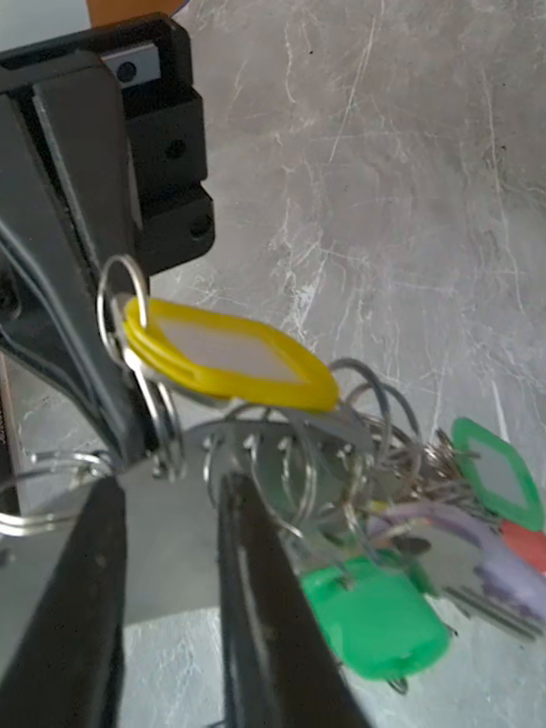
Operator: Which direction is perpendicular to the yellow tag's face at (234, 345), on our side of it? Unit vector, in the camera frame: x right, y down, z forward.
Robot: [0.39, -0.71, -0.59]
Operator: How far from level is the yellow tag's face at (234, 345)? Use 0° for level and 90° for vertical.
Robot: 58°
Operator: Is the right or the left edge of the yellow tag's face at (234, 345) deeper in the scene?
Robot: right
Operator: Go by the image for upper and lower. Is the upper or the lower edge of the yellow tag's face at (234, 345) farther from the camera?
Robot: upper
